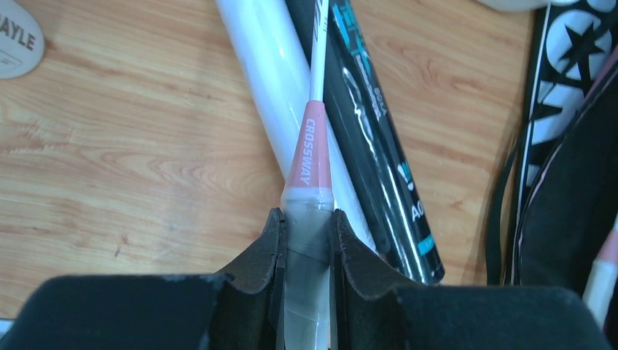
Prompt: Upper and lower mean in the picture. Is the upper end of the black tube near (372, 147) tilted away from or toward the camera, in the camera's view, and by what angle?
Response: toward by 7 degrees

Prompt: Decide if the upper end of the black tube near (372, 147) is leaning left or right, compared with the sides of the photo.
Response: left

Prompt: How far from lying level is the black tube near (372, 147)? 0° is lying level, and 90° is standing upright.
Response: 1 degree

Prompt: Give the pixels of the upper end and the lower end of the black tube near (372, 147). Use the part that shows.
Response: (325, 3) and (417, 287)

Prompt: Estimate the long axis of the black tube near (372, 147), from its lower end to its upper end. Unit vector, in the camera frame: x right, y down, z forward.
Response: [-0.33, -0.94, -0.12]

